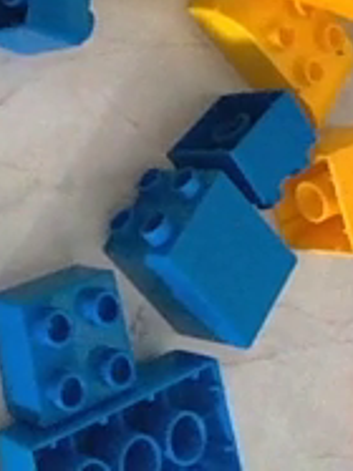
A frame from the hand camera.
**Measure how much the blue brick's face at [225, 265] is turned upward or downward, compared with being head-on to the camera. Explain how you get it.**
Normal (right, down, forward): x=0.61, y=0.04, z=-0.80
Result: down by 4 degrees

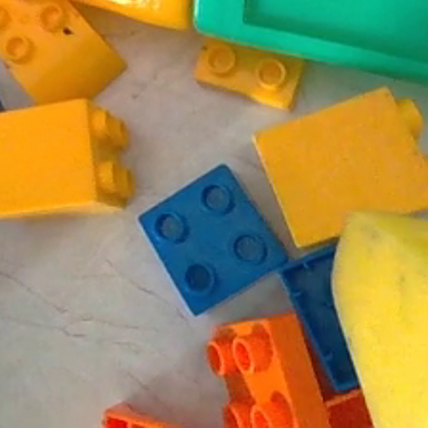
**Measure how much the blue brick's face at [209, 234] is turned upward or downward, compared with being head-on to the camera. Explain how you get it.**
Normal (right, down, forward): x=-0.20, y=-0.10, z=-0.97
Result: up by 5 degrees

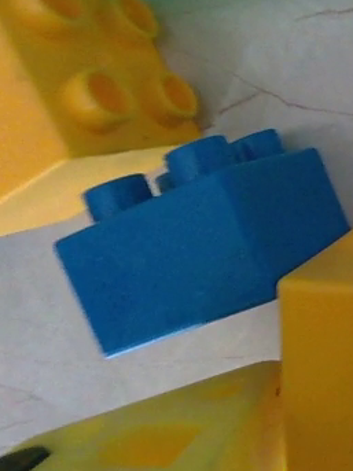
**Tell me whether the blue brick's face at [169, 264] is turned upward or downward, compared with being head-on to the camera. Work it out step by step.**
Normal (right, down, forward): x=-0.53, y=0.18, z=-0.83
Result: down

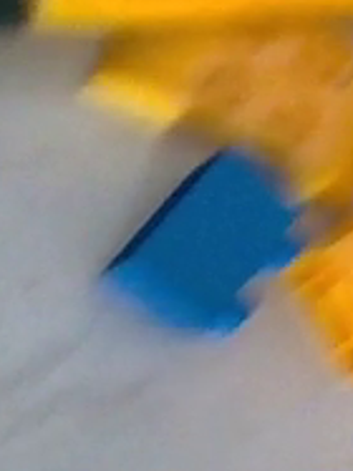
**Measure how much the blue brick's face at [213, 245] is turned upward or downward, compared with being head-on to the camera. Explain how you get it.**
Normal (right, down, forward): x=0.20, y=-0.10, z=-0.98
Result: up by 5 degrees

